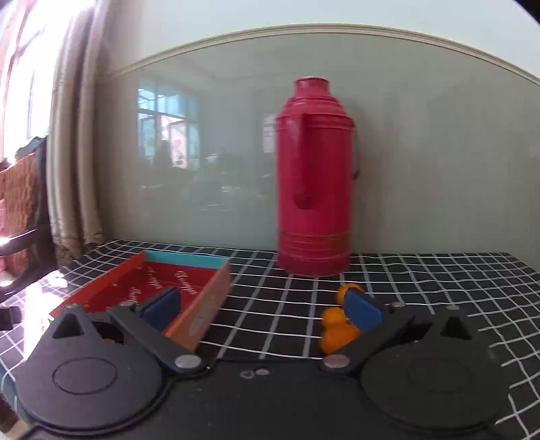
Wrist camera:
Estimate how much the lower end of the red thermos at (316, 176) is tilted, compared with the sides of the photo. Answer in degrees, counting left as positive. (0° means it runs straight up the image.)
-1
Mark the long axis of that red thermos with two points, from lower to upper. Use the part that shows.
(314, 277) and (312, 77)
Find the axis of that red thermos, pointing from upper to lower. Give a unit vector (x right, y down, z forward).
[0.03, 0.97, 0.24]
